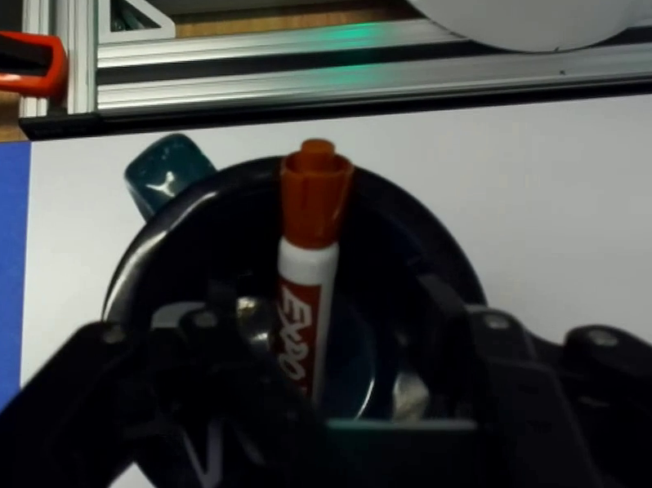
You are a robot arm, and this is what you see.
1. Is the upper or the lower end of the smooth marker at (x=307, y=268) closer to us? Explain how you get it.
Ends: lower (x=293, y=401); upper (x=320, y=139)
Axis, upper to lower (right, down, forward): [-0.10, 0.86, 0.50]
Result: the upper end
